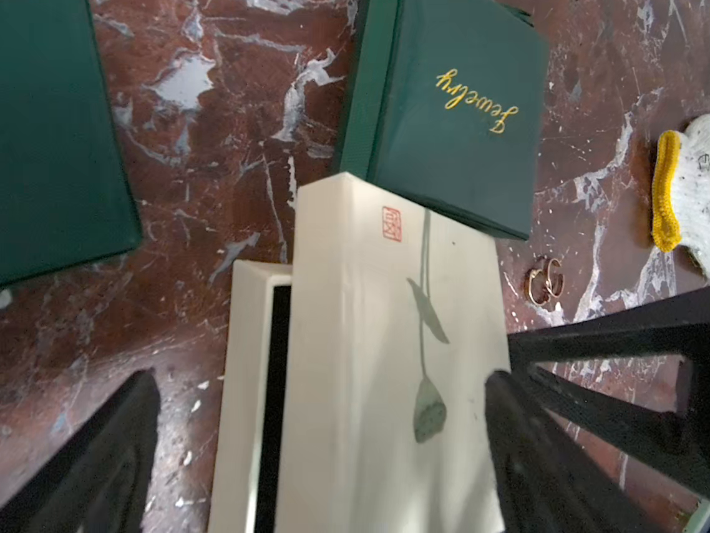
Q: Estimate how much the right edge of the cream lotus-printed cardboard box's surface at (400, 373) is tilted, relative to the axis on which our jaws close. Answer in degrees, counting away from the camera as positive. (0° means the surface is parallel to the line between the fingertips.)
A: 41
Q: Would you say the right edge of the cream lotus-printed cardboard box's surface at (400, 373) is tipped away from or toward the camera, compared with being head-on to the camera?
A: away
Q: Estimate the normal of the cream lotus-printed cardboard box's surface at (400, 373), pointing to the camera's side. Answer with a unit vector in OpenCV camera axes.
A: [0.71, -0.06, -0.70]
